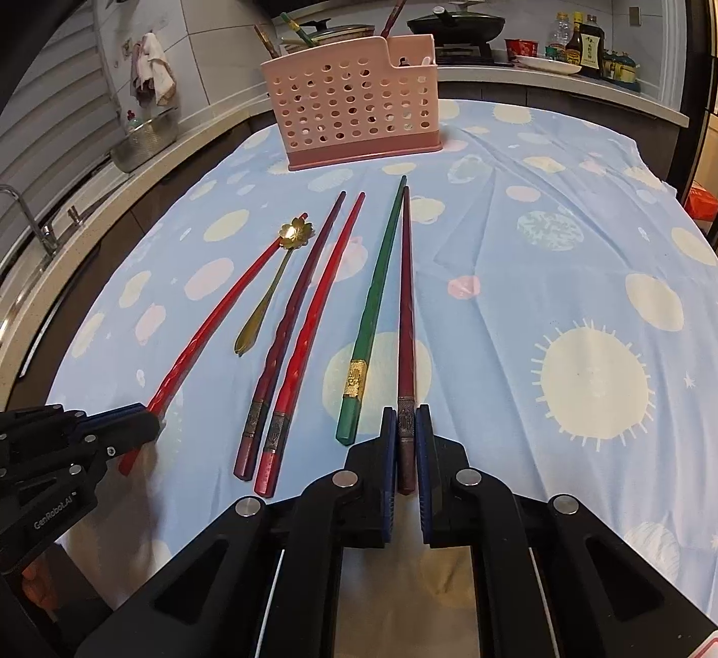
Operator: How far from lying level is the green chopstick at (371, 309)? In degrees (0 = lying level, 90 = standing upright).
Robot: 1 deg
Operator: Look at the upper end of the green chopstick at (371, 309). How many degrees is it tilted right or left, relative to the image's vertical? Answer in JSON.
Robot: {"direction": "right", "degrees": 13}
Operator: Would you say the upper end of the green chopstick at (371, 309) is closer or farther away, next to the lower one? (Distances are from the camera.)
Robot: Farther away
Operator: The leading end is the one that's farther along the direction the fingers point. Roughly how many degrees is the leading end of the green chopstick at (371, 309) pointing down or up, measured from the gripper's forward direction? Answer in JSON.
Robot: {"direction": "up", "degrees": 39}
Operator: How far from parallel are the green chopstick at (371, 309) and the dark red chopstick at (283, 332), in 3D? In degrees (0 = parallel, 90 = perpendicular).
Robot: 1 deg
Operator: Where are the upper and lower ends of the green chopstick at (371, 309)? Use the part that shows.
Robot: (404, 175) and (343, 444)
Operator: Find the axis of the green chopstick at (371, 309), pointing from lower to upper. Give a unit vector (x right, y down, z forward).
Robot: x=0.19, y=-0.79, z=0.59
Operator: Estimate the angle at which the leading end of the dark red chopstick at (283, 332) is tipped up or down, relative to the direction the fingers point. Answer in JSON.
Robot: {"direction": "up", "degrees": 40}
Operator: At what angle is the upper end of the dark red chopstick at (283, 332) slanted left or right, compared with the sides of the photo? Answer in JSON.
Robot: {"direction": "right", "degrees": 20}
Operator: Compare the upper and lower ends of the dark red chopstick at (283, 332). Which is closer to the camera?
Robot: The lower end
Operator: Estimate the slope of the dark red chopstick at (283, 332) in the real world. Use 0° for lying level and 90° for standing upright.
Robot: 0 deg
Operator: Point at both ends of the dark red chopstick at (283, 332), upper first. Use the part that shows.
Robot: (344, 191) and (241, 479)
